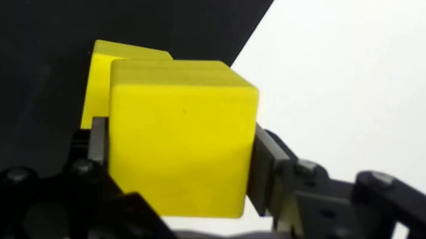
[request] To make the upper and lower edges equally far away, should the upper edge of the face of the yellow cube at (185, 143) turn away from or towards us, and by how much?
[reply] turn it away from us by 24°
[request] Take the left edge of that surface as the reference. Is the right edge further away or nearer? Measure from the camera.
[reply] further away
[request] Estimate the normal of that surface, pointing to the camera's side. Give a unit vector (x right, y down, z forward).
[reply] x=0.25, y=0.35, z=-0.90
